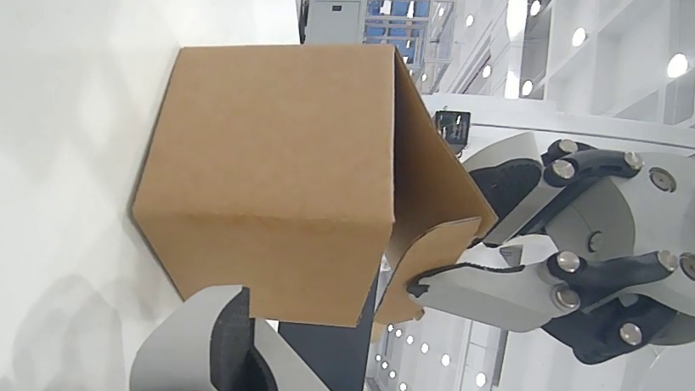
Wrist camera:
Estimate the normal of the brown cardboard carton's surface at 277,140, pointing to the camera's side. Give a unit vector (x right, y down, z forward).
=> [0.11, -0.62, -0.78]
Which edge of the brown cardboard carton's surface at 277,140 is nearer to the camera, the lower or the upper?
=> Lower
